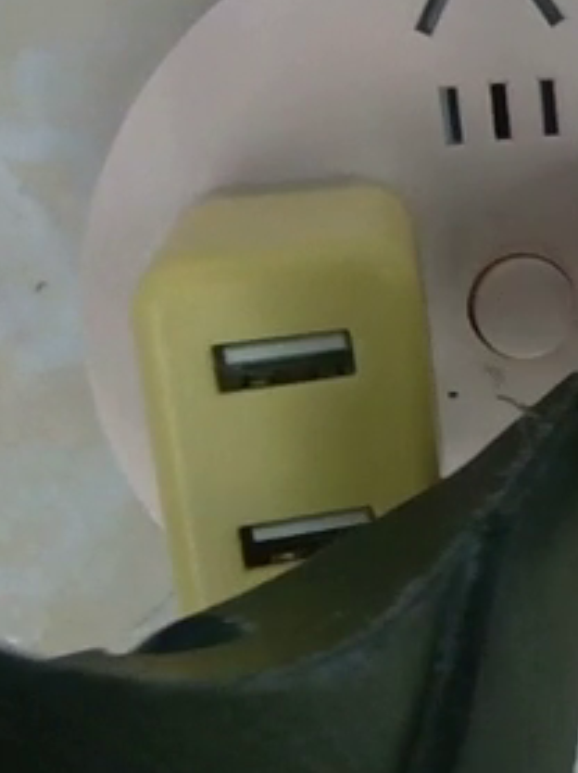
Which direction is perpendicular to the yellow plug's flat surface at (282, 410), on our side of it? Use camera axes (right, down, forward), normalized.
(-0.07, 0.26, -0.96)
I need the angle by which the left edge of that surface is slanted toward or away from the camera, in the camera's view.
4° away
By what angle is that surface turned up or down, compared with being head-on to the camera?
16° down
